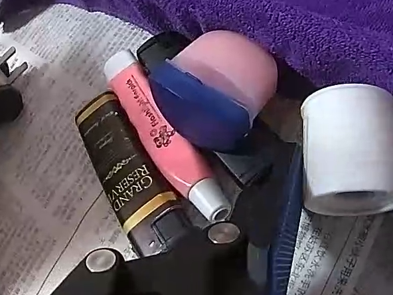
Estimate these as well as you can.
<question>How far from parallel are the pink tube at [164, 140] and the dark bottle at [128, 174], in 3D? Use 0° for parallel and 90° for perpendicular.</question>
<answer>3 degrees</answer>
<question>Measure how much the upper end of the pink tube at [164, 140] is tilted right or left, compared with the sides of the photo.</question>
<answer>Left by 35 degrees</answer>
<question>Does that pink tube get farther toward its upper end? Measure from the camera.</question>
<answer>Yes</answer>
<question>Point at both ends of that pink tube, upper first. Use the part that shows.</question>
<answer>[111, 57] and [223, 219]</answer>
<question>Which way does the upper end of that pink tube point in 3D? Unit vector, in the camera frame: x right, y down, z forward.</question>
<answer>(-0.51, -0.65, 0.56)</answer>
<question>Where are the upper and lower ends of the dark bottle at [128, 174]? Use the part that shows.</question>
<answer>[92, 97] and [171, 247]</answer>
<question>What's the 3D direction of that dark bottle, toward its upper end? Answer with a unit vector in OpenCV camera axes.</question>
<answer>(-0.47, -0.66, 0.59)</answer>
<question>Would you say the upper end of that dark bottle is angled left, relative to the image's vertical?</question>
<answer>Yes</answer>
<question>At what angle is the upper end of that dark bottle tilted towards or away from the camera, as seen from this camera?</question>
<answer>Away from the camera by 40 degrees</answer>
